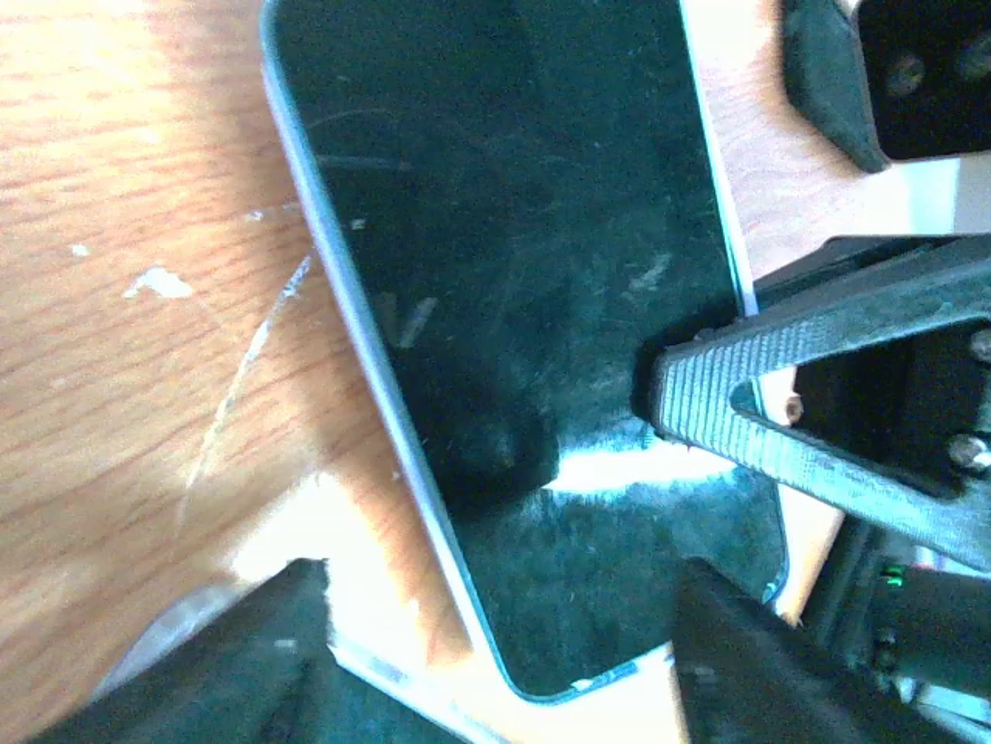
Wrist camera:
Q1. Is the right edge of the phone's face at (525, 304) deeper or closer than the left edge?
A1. deeper

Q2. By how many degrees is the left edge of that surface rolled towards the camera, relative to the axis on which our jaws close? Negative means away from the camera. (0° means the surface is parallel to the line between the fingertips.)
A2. 18

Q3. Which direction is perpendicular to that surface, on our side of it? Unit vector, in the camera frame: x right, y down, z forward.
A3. (0.30, 0.18, -0.94)

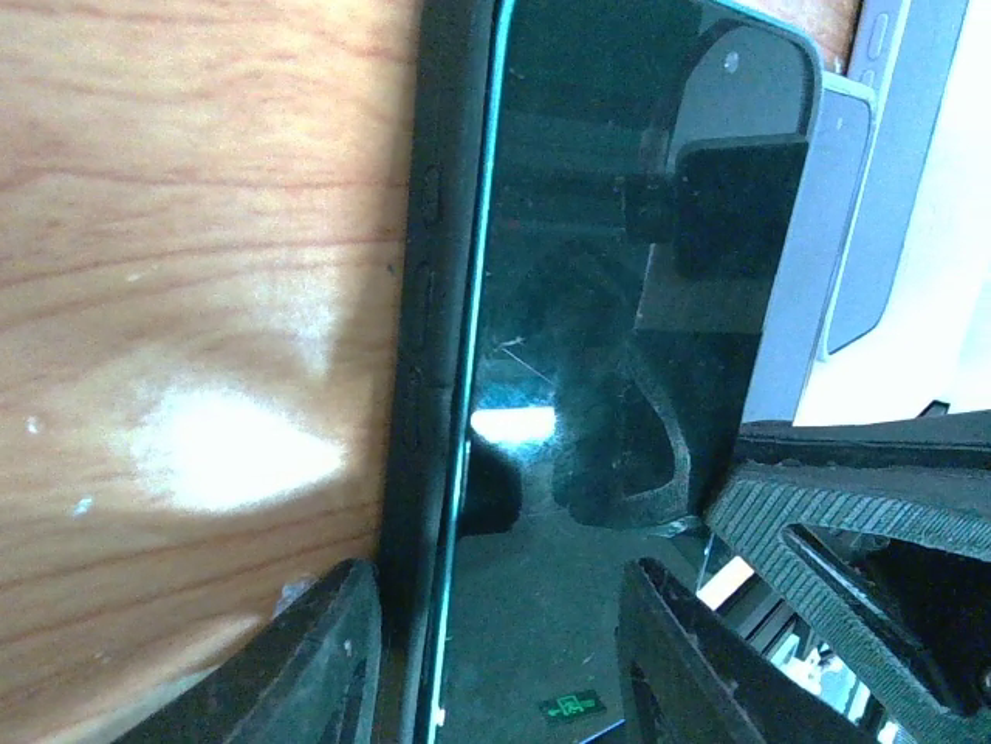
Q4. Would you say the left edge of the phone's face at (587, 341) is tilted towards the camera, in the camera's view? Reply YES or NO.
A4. YES

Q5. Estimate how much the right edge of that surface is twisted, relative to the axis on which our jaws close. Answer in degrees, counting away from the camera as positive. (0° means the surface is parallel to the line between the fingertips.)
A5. 35

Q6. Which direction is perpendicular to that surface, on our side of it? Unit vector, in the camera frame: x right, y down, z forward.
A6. (0.57, 0.30, -0.77)

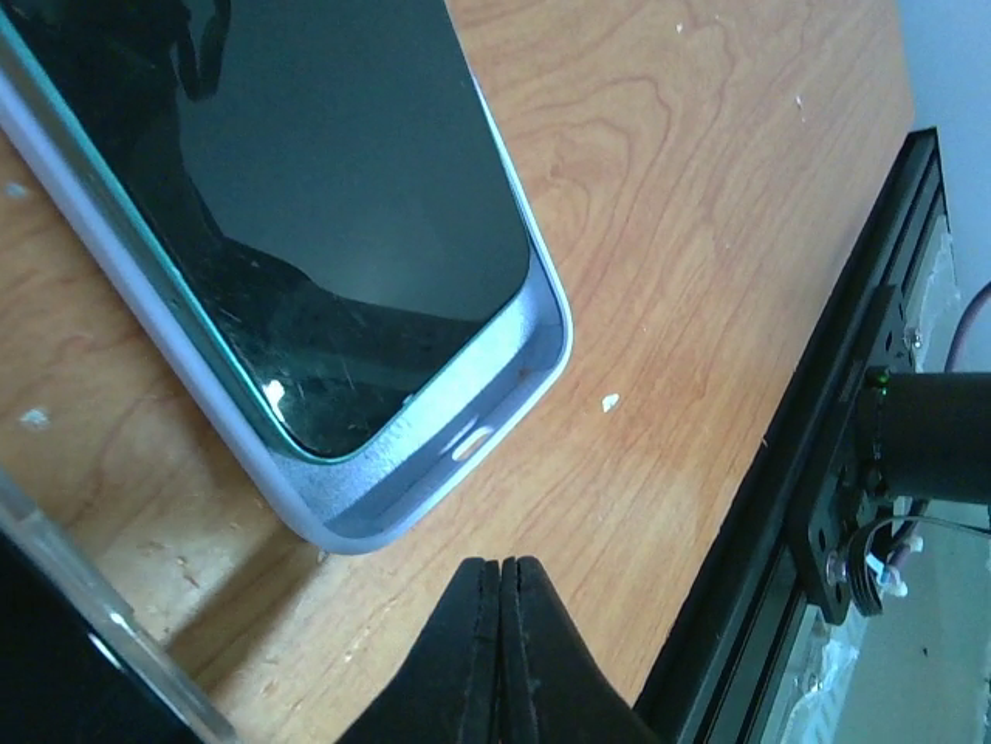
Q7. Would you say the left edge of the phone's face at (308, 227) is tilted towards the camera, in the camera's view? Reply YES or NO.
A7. YES

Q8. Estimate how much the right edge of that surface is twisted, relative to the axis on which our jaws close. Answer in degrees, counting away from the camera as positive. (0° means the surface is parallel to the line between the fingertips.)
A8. 48

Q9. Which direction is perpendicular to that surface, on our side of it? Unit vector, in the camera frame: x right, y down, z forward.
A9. (0.74, -0.06, -0.68)

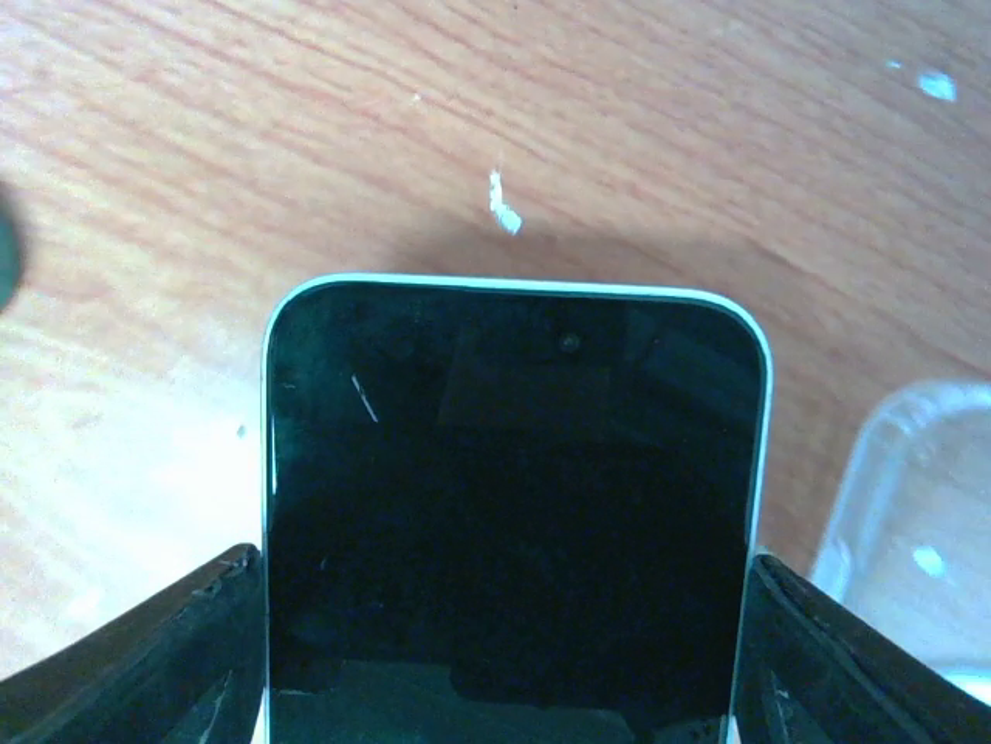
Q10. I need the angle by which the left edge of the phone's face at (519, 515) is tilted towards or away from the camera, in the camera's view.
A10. towards the camera by 3°

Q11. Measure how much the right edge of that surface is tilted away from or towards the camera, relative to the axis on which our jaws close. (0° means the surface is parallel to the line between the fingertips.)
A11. away from the camera by 1°

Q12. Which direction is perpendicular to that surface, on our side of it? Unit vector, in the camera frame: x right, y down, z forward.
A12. (0.01, 0.12, -0.99)

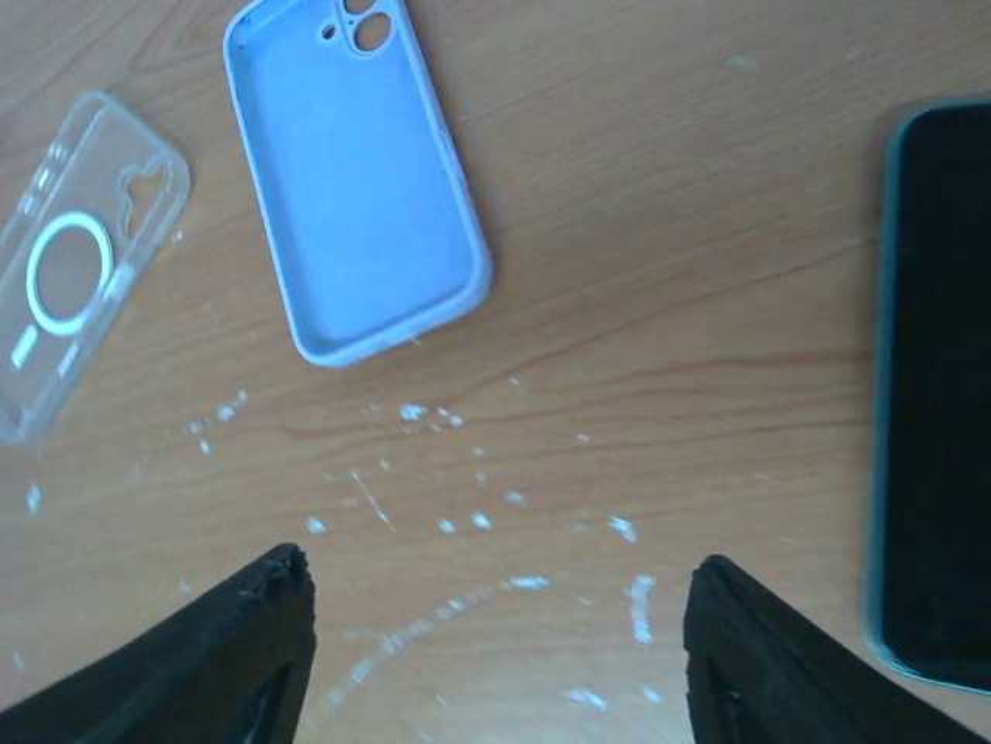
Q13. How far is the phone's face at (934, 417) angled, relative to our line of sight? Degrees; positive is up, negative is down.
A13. 0

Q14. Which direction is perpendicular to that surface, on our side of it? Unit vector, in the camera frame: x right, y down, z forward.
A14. (-0.34, -0.07, -0.94)

